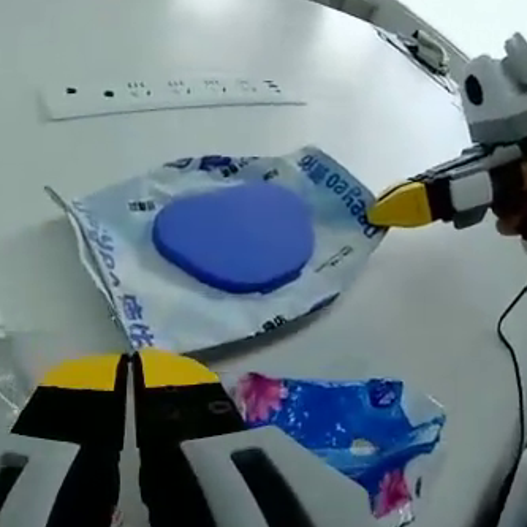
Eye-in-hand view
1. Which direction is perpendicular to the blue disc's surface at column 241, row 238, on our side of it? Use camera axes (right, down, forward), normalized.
x=0.45, y=-0.49, z=-0.74
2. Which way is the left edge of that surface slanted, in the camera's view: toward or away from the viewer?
toward
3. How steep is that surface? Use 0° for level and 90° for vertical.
1°
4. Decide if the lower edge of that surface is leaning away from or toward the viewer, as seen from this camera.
toward
